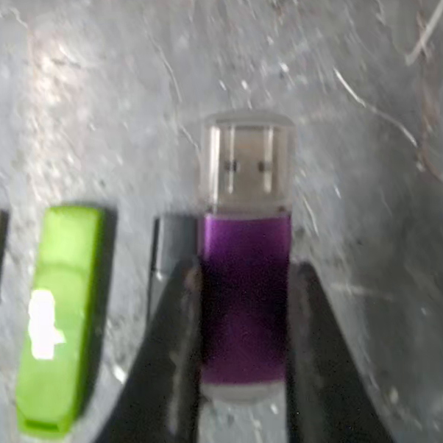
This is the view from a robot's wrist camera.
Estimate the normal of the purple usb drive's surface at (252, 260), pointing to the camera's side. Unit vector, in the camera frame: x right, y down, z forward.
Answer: x=0.05, y=0.20, z=-0.98
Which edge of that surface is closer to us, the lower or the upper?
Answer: The upper edge
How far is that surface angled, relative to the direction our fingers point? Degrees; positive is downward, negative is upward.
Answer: -38
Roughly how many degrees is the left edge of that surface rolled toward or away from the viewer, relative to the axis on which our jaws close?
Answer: Toward the viewer by 6°
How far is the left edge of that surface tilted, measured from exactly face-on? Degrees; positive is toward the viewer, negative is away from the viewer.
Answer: 7
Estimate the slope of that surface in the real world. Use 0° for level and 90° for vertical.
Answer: 13°
